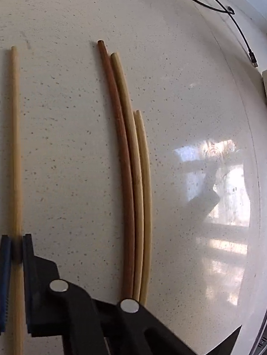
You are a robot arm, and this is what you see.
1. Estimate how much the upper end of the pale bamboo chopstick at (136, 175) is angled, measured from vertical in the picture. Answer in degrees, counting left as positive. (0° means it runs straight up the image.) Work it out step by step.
Ends: upper (113, 53); lower (135, 299)
Result: 5
